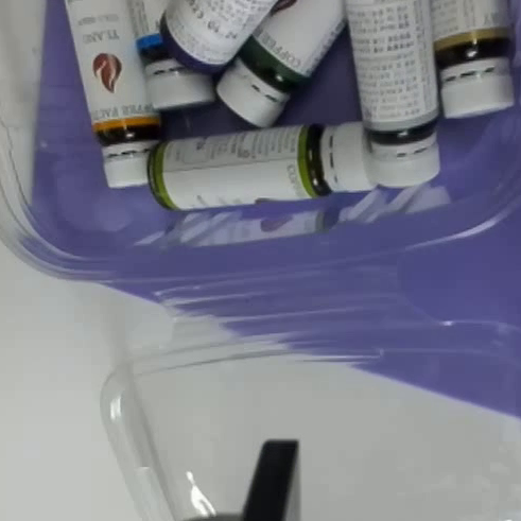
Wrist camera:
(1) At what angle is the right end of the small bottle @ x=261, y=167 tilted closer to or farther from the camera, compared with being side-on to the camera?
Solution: 24 degrees closer to the camera
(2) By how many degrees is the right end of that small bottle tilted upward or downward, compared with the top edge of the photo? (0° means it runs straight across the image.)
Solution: 6 degrees upward
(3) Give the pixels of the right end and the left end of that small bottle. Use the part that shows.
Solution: x=372, y=156 and x=148, y=180
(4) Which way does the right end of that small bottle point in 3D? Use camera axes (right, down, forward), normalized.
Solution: [0.91, -0.07, -0.42]
